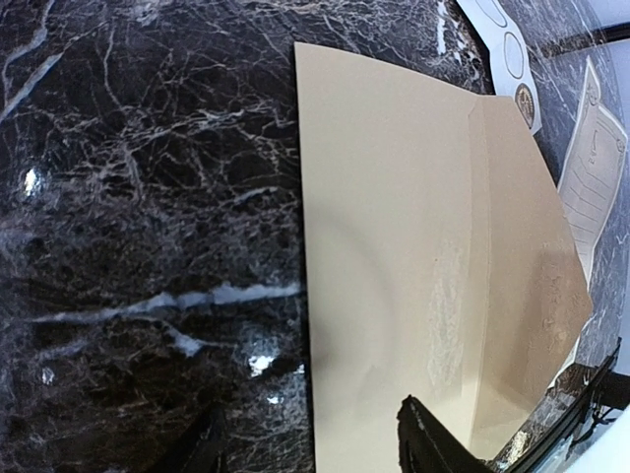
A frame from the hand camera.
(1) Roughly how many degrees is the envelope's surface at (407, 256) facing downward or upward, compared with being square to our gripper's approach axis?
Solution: upward by 21 deg
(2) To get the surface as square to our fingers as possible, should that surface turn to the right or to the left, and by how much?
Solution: turn it to the left by 30 deg
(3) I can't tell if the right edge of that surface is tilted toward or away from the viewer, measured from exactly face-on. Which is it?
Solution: away from the viewer
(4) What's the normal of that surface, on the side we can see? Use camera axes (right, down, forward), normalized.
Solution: [0.48, 0.03, -0.87]
